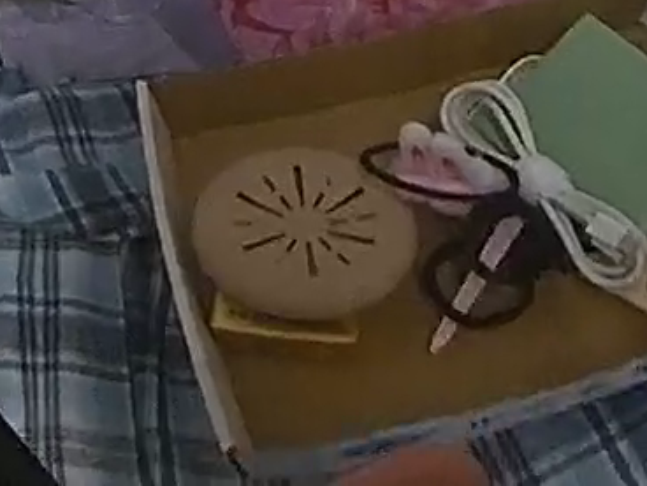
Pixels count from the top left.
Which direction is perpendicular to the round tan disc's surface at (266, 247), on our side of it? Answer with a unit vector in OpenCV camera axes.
[-0.05, -0.53, -0.85]
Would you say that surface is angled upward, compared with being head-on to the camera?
Yes
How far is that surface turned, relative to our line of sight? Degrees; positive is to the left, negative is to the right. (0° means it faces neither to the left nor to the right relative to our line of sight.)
6
